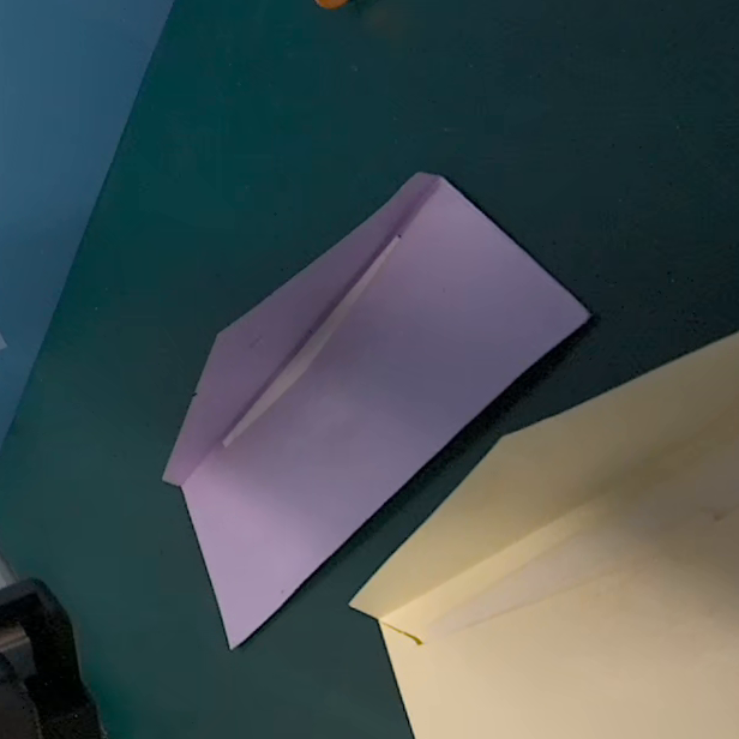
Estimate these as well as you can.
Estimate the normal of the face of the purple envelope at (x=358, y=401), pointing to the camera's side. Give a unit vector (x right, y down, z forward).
[-0.68, -0.32, -0.66]
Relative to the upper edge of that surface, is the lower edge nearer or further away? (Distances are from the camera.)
nearer
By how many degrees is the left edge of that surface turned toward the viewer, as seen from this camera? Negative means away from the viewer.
-46
